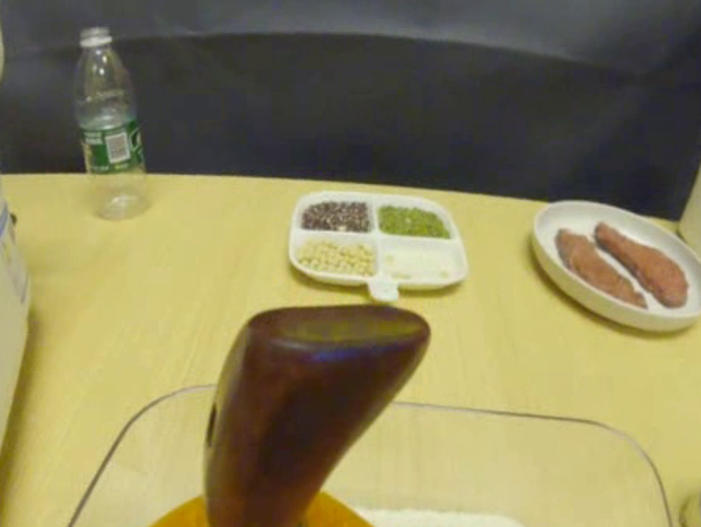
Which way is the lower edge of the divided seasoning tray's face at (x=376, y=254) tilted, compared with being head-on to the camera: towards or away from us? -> Towards.
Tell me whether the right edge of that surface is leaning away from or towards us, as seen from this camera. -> Away.
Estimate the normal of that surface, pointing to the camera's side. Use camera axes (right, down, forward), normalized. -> (0.08, -0.81, -0.58)
